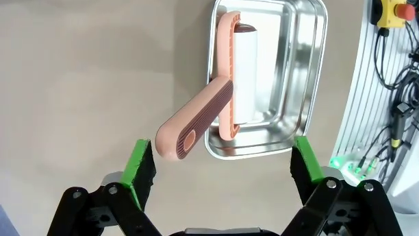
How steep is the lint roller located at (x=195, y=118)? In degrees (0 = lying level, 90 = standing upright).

54 deg

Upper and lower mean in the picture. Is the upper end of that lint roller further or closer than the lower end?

further

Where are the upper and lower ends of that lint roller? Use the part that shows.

(x=230, y=80) and (x=160, y=155)

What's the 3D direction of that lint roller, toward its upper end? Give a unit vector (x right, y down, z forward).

x=0.39, y=-0.47, z=0.79

